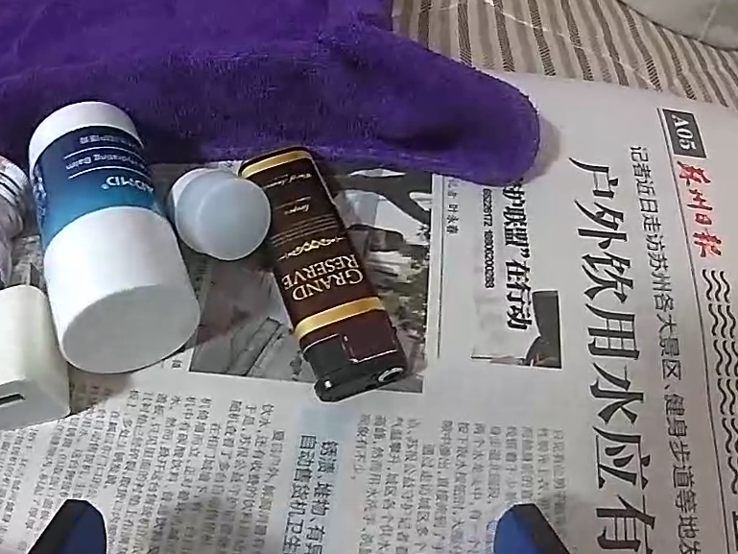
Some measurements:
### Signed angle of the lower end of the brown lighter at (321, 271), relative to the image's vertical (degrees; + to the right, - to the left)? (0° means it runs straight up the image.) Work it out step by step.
Ends: lower (363, 393); upper (277, 149)
Result: 19

